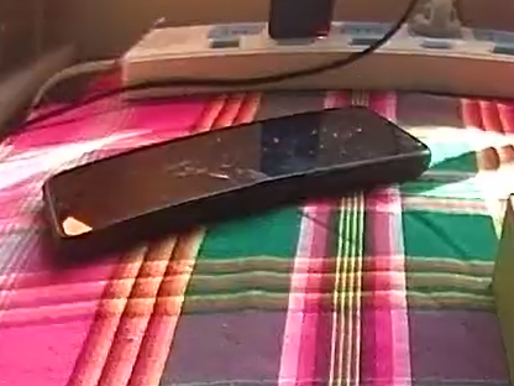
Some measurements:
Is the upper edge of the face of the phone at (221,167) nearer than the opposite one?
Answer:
no
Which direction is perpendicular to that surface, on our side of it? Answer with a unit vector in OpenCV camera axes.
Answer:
[-0.04, -0.90, -0.43]
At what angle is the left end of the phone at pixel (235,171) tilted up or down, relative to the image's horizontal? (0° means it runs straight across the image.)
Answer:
down by 13 degrees
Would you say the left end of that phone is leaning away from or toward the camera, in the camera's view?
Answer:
toward
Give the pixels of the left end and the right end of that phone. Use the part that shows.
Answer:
(47,226) and (428,137)
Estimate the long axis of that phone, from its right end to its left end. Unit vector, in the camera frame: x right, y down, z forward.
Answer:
[-0.94, 0.18, -0.30]
